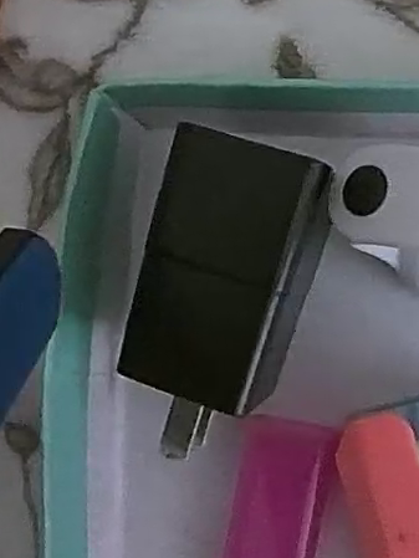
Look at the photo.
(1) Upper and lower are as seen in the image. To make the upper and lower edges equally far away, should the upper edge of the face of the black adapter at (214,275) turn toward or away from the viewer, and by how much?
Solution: Turn it 2 degrees away from the viewer
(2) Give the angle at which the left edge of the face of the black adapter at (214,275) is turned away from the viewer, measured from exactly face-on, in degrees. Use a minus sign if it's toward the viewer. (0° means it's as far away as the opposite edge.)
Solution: 15
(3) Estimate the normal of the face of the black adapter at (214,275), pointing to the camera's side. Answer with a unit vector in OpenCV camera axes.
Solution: (-0.26, 0.04, -0.97)
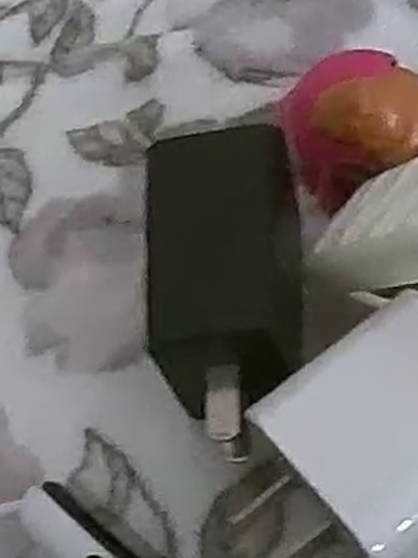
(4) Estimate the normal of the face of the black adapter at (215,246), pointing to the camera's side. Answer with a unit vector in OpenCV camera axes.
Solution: (-0.24, -0.49, -0.84)
